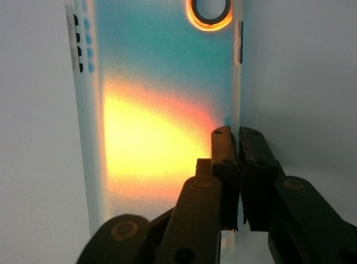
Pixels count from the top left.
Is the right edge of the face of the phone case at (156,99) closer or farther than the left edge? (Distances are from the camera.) closer
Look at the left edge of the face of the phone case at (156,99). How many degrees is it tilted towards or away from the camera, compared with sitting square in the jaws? away from the camera by 10°
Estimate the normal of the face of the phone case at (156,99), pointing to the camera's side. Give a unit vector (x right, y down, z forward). [-0.31, 0.24, -0.92]
